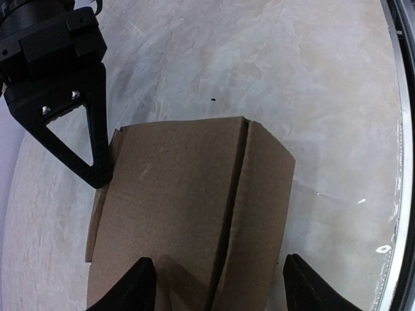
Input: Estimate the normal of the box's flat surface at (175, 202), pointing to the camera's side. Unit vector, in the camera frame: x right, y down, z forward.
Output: (-0.59, -0.30, -0.75)
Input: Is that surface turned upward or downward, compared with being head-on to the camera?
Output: upward
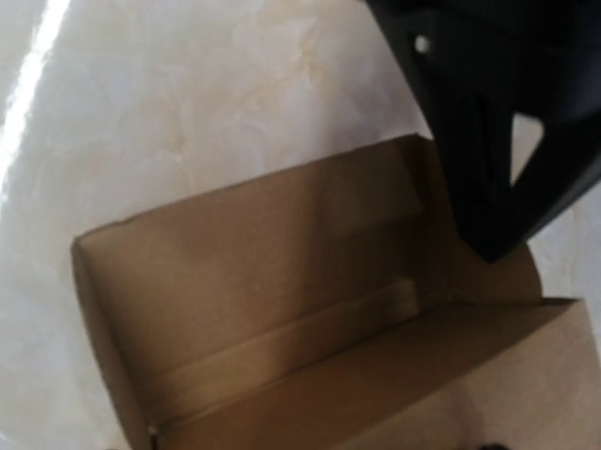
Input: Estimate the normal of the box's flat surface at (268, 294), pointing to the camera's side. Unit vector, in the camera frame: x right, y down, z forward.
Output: (0.31, -0.06, -0.95)
